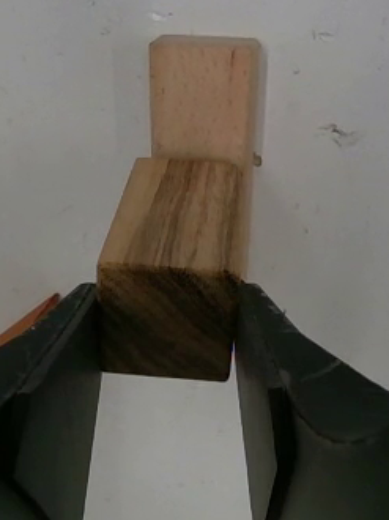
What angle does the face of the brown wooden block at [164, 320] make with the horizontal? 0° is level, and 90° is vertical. 5°
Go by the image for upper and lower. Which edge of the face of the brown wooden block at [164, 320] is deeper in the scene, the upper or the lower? lower
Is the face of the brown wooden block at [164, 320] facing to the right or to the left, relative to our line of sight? left
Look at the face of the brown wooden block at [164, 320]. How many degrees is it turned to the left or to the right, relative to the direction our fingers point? left by 8°
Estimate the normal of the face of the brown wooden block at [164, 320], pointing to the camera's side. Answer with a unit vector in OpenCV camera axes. x=-0.12, y=0.51, z=-0.85
